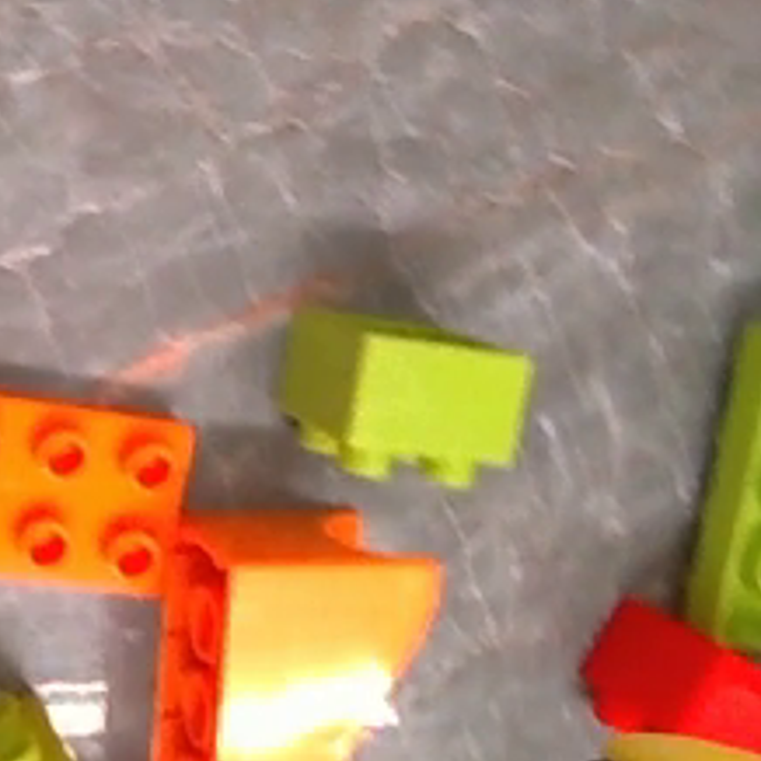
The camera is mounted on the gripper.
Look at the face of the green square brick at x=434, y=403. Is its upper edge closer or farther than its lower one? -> closer
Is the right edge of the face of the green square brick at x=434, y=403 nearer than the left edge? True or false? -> false
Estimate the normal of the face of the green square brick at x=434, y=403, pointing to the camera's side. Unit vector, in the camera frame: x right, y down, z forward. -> [0.44, 0.21, -0.87]
